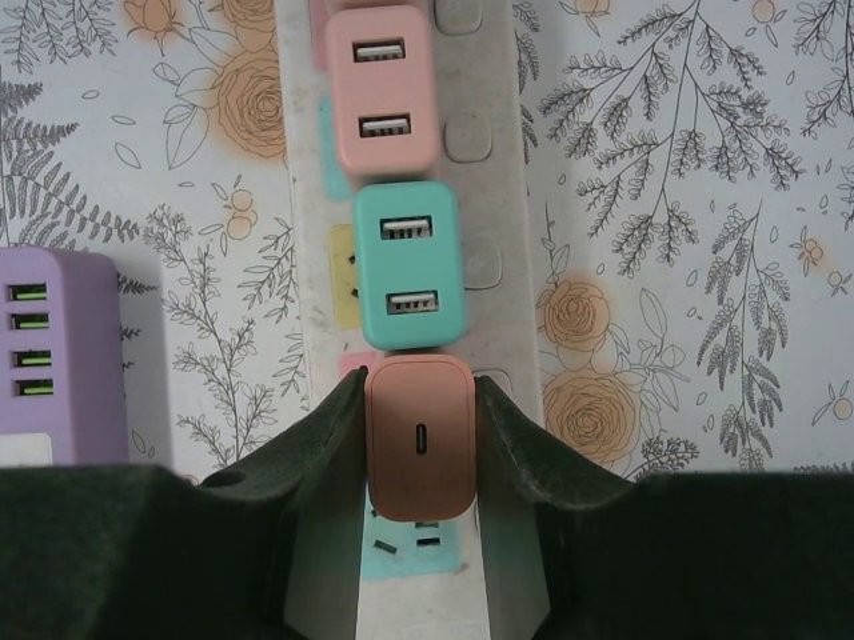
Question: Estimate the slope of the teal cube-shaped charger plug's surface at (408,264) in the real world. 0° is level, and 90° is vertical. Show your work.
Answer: Normal (right, down, forward): [0.02, 0.04, -1.00]
Up: [0.02, 0.04, -1.00]
Result: 0 degrees

